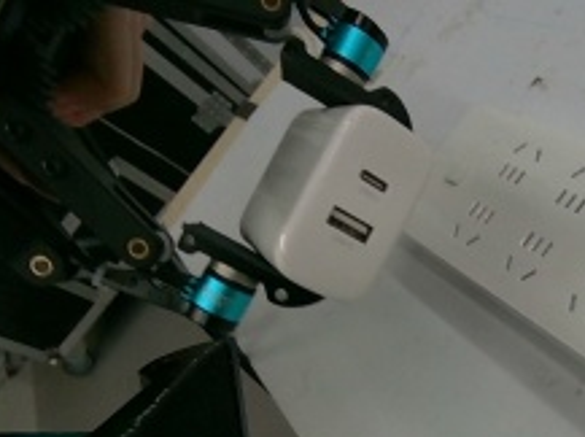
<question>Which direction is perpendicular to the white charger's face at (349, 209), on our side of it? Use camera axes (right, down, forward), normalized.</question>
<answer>(0.20, 0.10, -0.97)</answer>
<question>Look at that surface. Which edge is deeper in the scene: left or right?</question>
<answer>right</answer>
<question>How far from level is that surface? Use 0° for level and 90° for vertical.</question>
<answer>73 degrees</answer>
